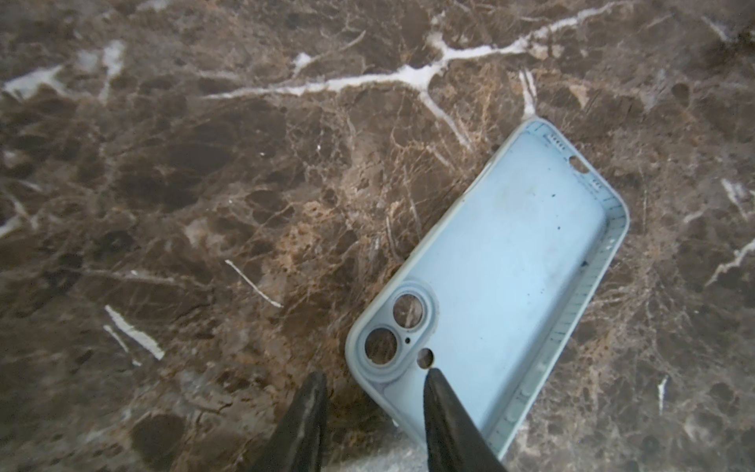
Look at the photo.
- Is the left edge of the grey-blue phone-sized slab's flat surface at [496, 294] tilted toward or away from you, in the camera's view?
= toward
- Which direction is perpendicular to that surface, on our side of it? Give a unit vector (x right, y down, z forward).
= (0.19, -0.19, -0.96)
